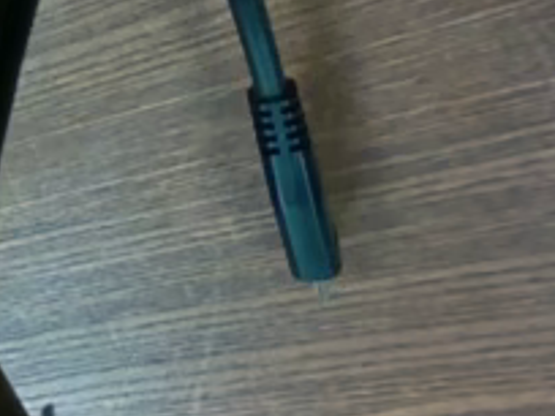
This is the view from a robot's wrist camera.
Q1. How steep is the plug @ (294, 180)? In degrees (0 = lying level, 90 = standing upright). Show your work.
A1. Ends: lower (315, 282); upper (274, 82)
Axis, upper to lower (right, down, forward): x=0.15, y=0.86, z=0.49
Up: x=-0.01, y=0.45, z=-0.89
Result: 3°

